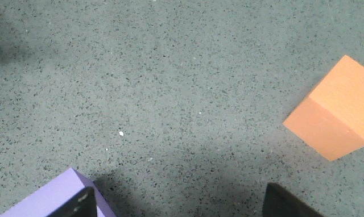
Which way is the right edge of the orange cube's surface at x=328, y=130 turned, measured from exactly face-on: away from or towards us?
towards
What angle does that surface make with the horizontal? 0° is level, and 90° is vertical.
89°
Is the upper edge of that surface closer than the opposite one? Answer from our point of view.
yes
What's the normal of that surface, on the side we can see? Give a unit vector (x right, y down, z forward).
(-0.69, 0.64, -0.32)
